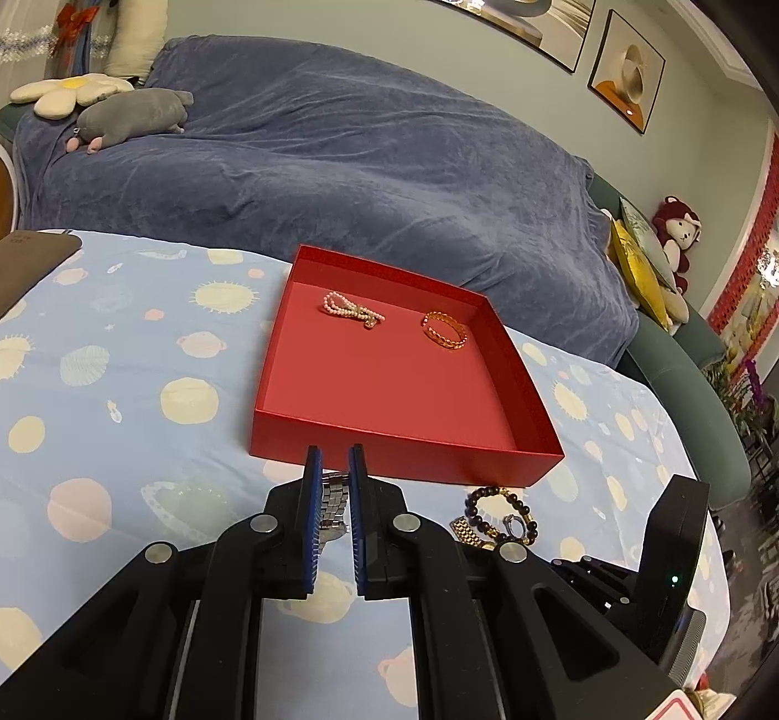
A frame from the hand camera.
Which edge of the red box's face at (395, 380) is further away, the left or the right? Right
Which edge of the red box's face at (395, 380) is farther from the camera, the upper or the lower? Upper
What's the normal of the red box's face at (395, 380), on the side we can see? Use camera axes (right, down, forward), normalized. (0.35, -0.71, -0.61)
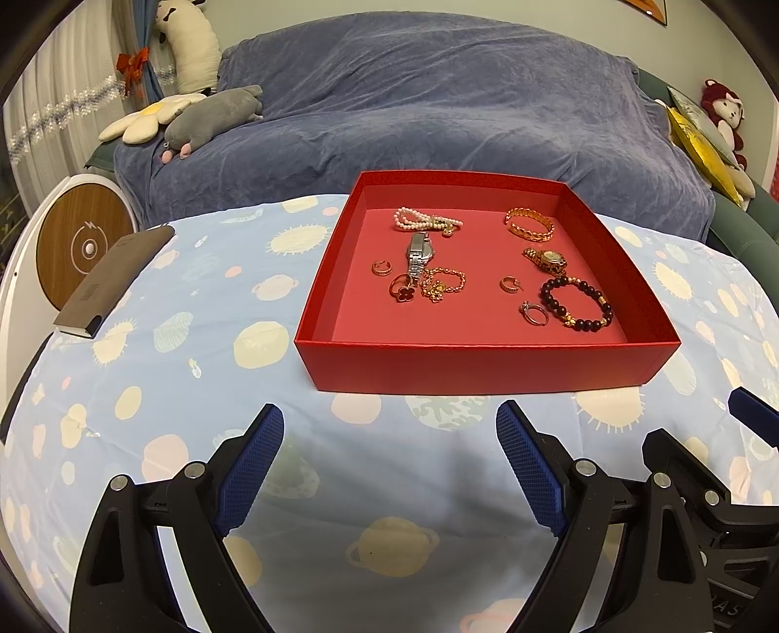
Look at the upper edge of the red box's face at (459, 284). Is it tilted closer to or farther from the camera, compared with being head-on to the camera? Farther
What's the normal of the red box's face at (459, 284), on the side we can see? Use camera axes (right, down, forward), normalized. (-0.06, -0.67, -0.74)
